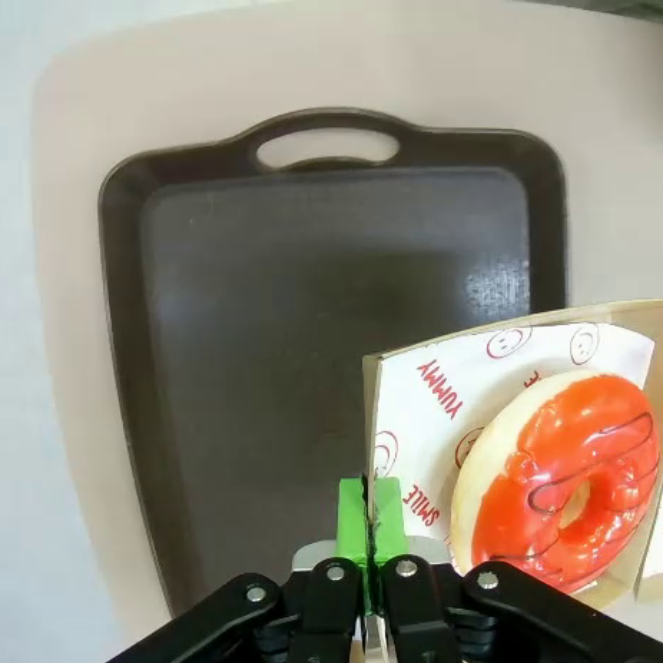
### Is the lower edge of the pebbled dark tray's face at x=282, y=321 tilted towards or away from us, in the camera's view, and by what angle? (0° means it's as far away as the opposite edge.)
away by 8 degrees

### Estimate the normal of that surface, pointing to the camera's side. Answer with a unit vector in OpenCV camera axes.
[-0.03, 0.16, -0.99]

